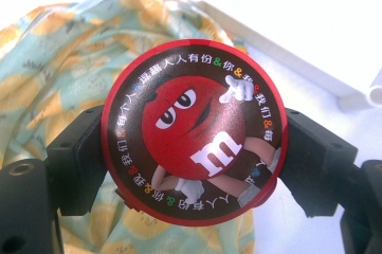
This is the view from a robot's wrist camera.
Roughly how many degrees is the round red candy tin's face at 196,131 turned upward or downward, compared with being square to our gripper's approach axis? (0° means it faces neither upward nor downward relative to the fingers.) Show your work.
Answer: Normal (right, down, forward): [0.06, 0.05, -1.00]
Fingers: [-0.07, -0.30, 0.95]
Result: 15° upward
